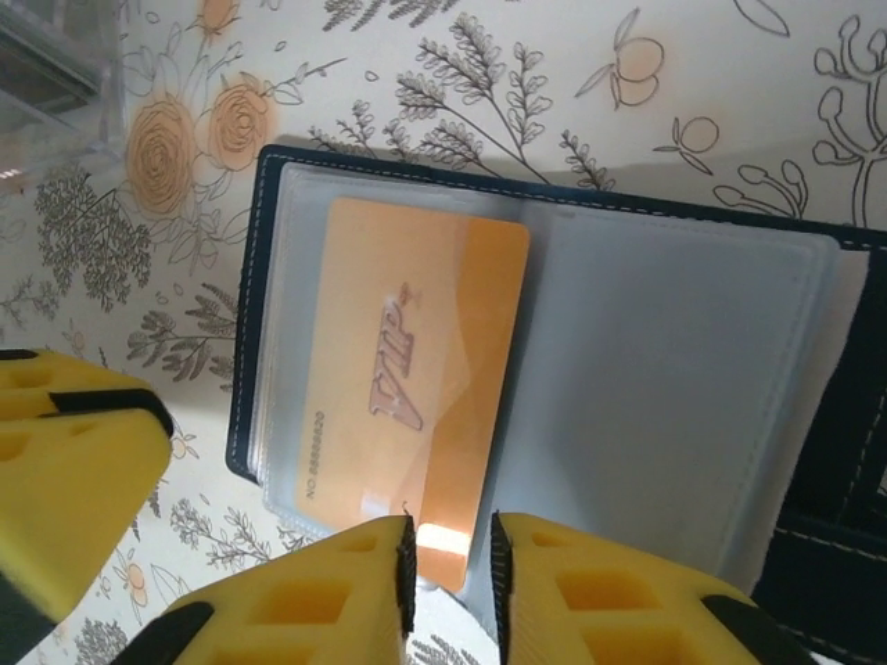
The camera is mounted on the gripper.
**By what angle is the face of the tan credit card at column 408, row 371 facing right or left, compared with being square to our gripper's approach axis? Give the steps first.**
Normal (right, down, forward): x=-0.53, y=0.08, z=-0.84
Fingers: x=0.00, y=-0.42, z=0.91
Result: 33° left

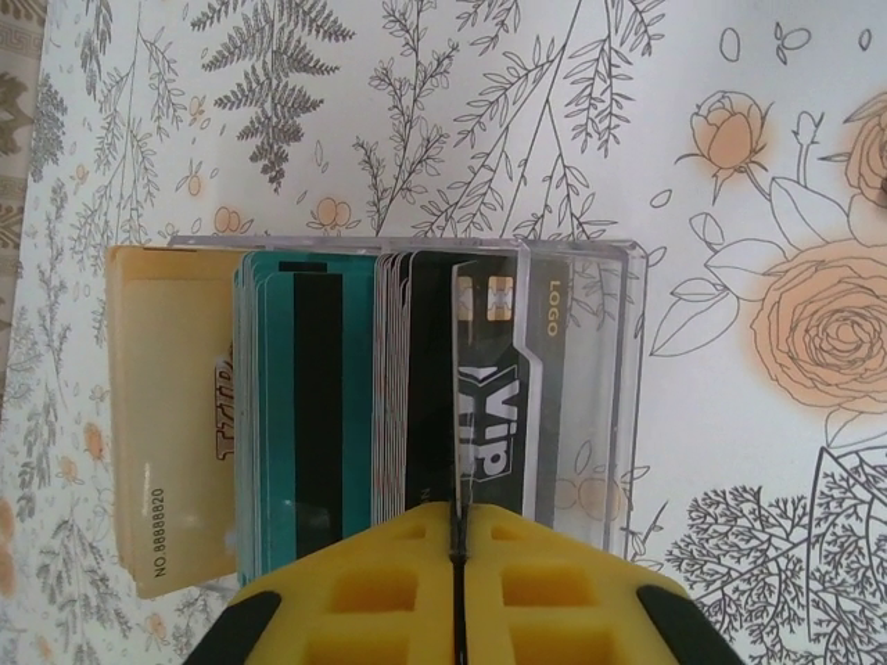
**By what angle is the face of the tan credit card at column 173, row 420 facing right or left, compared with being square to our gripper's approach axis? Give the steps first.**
Normal (right, down, forward): x=0.54, y=0.11, z=-0.84
Fingers: x=0.01, y=-0.43, z=0.90
Result: 35° right

